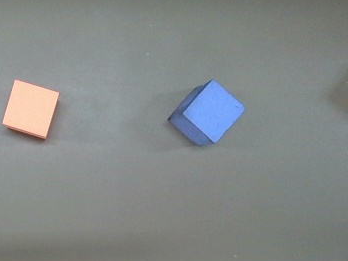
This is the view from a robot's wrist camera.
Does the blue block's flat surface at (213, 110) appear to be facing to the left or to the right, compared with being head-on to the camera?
to the right

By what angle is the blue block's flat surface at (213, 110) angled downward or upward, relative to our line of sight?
6° upward

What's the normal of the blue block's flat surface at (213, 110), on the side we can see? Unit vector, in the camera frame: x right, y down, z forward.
[0.31, -0.06, -0.95]

